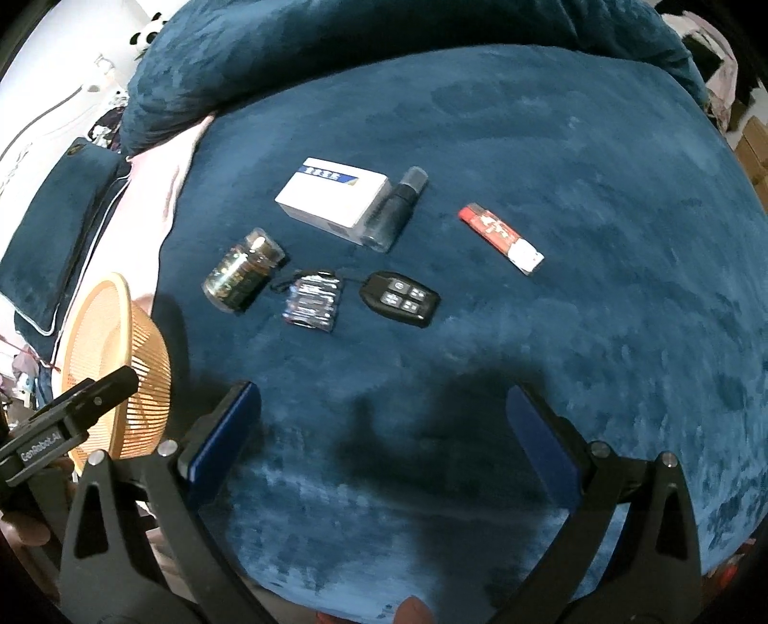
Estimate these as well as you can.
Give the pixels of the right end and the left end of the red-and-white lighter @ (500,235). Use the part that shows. (536,267) and (463,205)
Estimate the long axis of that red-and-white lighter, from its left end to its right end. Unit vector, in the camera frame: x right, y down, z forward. [0.57, 0.70, -0.43]
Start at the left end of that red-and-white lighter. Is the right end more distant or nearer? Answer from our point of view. Nearer.
